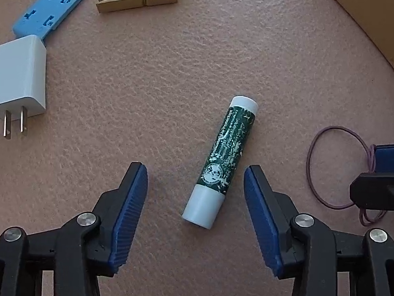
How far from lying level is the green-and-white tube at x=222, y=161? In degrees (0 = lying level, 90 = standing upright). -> 1°
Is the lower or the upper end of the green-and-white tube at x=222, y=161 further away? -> the upper end
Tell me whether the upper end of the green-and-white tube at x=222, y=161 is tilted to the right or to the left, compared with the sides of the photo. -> to the right
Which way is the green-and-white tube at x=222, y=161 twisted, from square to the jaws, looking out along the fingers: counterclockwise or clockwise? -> clockwise
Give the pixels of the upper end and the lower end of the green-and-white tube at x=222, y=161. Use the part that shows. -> x=246, y=97 and x=196, y=224
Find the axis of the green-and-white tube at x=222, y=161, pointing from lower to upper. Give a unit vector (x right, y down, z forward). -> (0.38, -0.90, 0.23)
